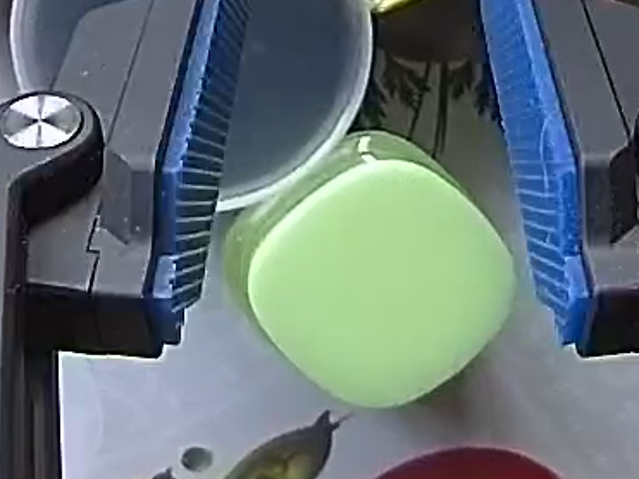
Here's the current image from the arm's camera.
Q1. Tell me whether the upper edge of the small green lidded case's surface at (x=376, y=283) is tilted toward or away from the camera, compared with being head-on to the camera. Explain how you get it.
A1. Normal (right, down, forward): [0.09, 0.14, -0.99]
Result: Toward.

